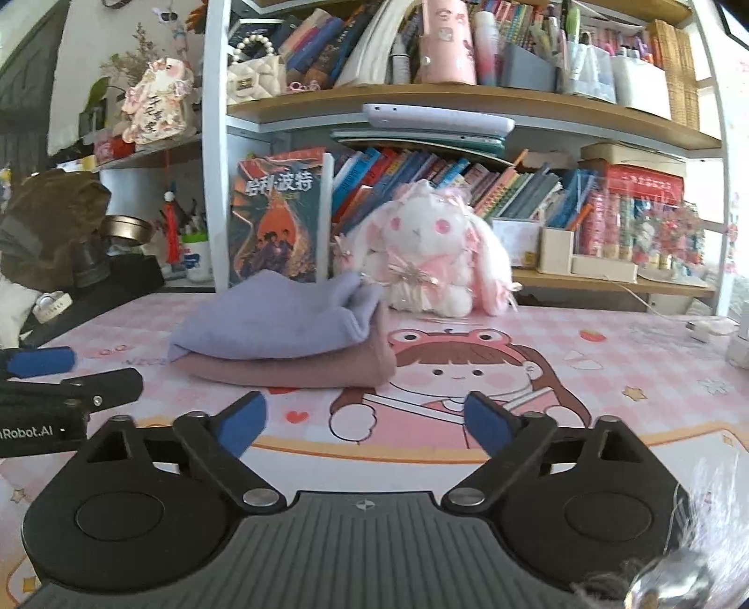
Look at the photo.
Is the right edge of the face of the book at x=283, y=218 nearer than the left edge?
Yes
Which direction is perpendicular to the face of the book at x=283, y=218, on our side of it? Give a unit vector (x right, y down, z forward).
(-0.34, 0.04, -0.94)
